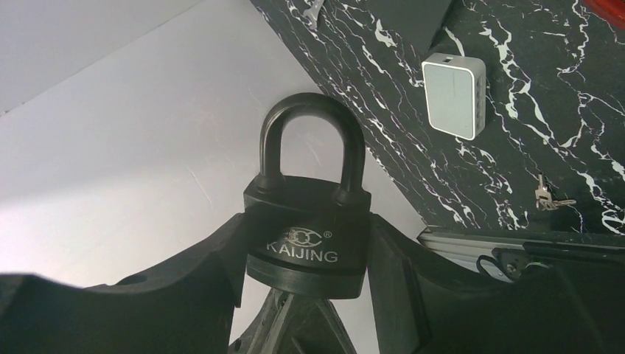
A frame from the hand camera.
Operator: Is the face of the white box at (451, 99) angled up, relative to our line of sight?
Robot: No
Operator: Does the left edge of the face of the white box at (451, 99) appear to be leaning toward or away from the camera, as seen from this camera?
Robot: Away from the camera
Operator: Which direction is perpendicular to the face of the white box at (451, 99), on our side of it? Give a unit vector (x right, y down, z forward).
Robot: (-0.73, 0.62, -0.29)
